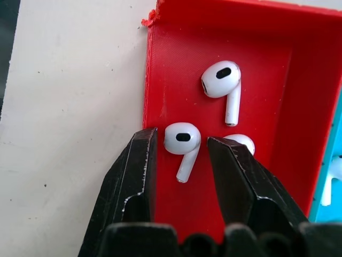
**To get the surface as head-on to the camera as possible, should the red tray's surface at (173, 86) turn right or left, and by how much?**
Turn it left by 5 degrees

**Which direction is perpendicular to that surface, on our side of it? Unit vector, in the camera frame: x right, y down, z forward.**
x=0.08, y=0.22, z=-0.97

